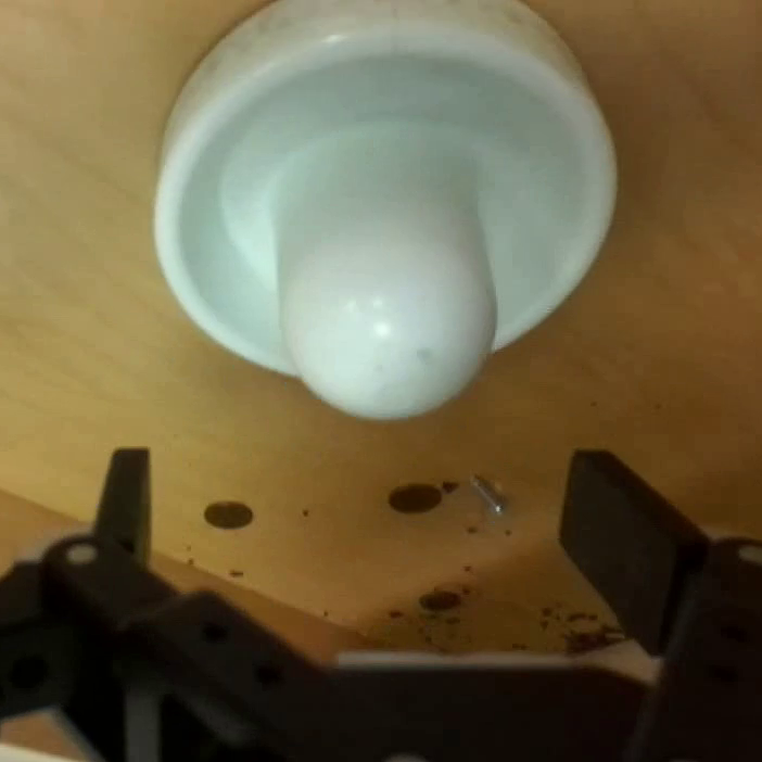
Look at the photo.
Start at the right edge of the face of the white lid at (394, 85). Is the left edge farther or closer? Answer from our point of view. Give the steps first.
Normal (right, down, forward): [0.10, 0.73, -0.68]
Result: Closer.
